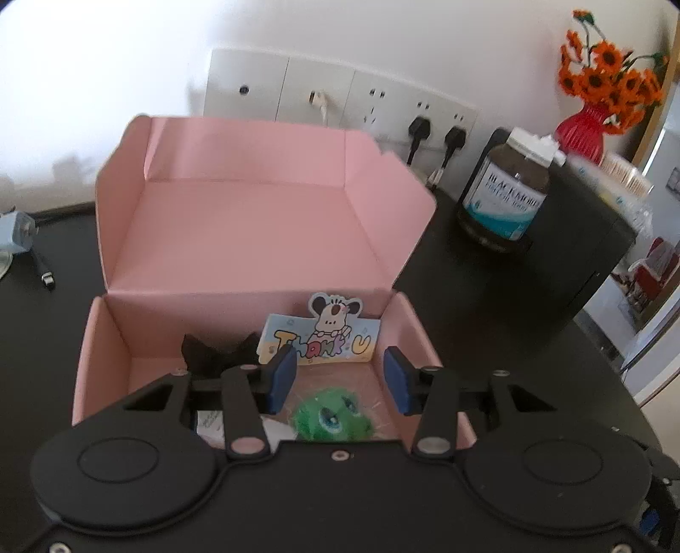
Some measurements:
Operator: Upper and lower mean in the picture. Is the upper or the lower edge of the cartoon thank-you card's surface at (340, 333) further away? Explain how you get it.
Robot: Normal (right, down, forward): [0.39, 0.37, -0.84]
Result: the lower edge
